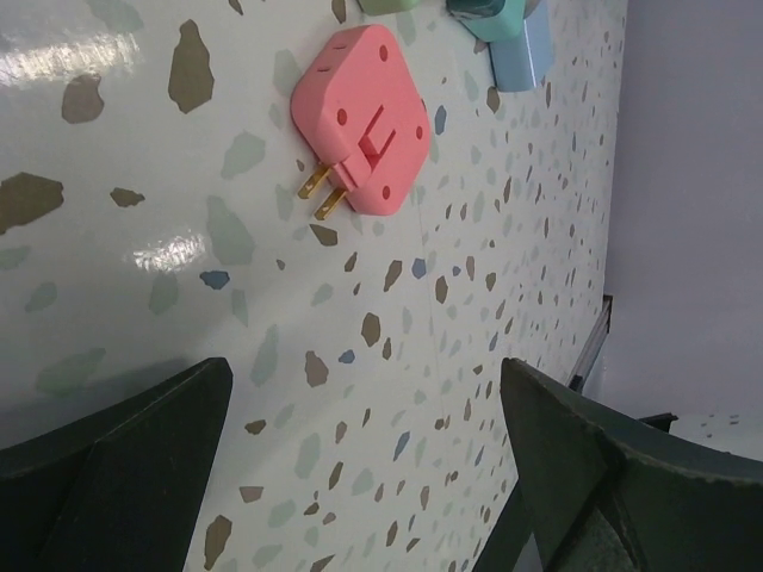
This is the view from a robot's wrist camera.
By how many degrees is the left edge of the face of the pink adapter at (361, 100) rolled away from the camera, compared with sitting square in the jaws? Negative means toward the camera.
-53
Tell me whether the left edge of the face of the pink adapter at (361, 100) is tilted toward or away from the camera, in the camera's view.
toward
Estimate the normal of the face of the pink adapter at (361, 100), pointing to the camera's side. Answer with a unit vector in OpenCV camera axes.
(0.80, 0.17, -0.57)
